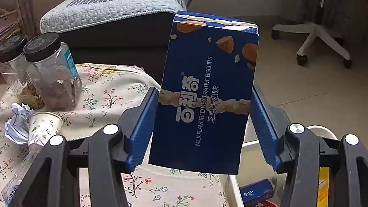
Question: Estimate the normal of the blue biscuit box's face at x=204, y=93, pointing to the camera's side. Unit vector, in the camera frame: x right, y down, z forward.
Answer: [-0.08, 0.12, -0.99]

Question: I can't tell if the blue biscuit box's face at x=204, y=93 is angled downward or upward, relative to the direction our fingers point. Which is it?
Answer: Upward.

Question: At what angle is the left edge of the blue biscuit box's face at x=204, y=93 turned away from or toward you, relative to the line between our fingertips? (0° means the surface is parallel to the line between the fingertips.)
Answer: Toward me by 1 deg.

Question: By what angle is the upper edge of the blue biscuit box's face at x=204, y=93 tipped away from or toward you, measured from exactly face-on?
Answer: Toward me by 4 deg.

